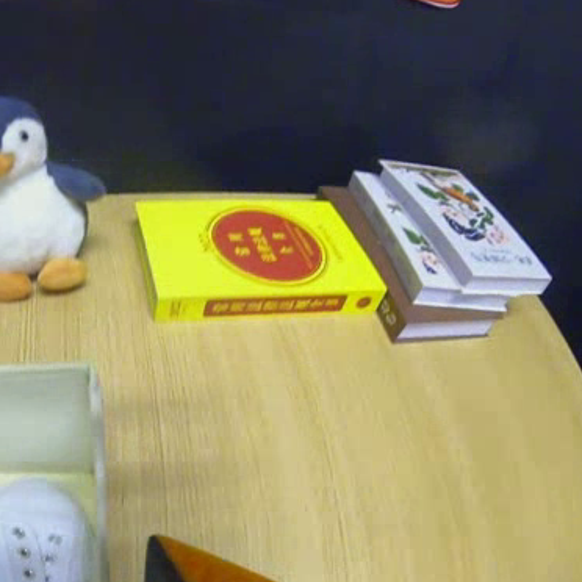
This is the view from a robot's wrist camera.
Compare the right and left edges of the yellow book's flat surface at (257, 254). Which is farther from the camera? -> The right edge
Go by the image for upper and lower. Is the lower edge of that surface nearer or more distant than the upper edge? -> Nearer
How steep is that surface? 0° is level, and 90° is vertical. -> 2 degrees
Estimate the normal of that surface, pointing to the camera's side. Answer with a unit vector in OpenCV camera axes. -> [0.28, -0.70, -0.66]
